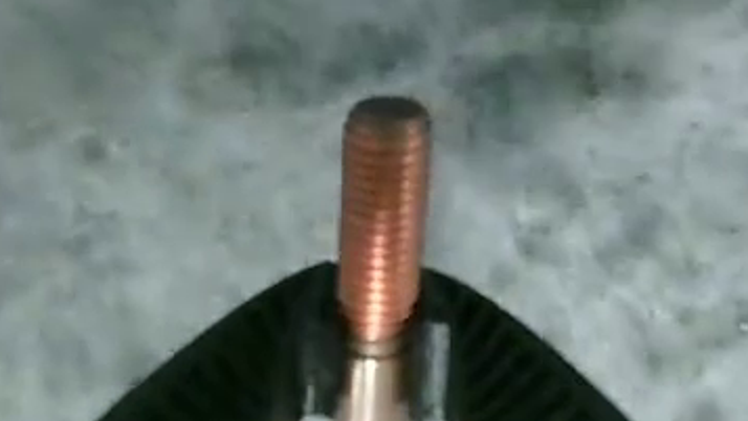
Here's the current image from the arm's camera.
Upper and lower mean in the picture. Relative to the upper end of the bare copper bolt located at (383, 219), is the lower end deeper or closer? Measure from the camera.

deeper

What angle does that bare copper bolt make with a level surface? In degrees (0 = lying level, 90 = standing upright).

0°

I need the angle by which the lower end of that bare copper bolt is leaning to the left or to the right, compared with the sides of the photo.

left by 5°

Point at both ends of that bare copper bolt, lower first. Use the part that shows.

(371, 345) and (395, 96)

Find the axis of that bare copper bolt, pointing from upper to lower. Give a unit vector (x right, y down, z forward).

[-0.08, 0.91, 0.42]

